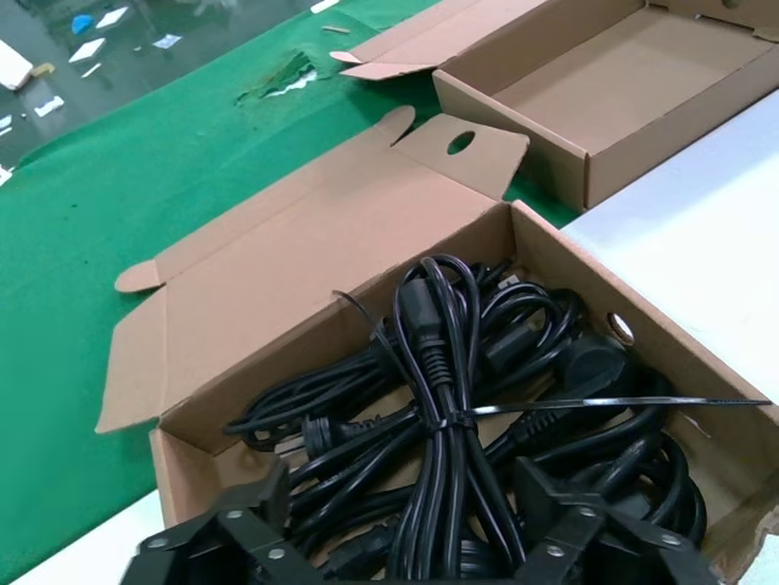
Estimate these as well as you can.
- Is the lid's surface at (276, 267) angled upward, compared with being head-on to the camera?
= yes
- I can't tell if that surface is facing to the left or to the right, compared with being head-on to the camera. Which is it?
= left
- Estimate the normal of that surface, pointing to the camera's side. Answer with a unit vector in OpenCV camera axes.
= (-0.39, -0.70, -0.59)
